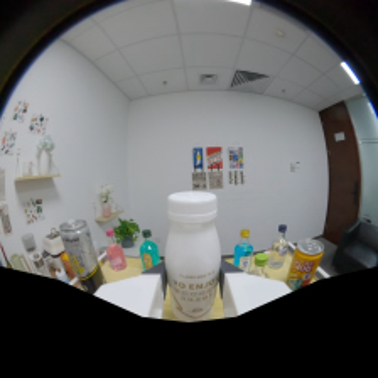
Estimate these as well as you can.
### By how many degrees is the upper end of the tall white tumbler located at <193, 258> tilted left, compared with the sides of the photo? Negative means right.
-1

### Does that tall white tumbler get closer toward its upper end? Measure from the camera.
yes

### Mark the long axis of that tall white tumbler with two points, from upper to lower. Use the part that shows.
<194, 191> and <191, 321>

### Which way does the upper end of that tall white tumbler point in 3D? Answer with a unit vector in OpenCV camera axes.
(0.01, -1.00, -0.07)

